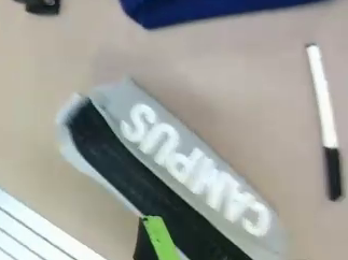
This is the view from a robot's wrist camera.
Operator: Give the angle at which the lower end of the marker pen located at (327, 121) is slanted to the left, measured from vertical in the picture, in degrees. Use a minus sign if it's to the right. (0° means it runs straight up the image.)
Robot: -9
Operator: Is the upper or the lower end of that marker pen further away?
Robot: The lower end.
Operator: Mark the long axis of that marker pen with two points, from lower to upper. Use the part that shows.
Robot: (335, 200) and (310, 44)
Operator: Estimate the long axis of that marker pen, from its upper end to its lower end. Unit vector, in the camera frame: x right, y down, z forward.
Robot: [0.24, 0.96, 0.14]
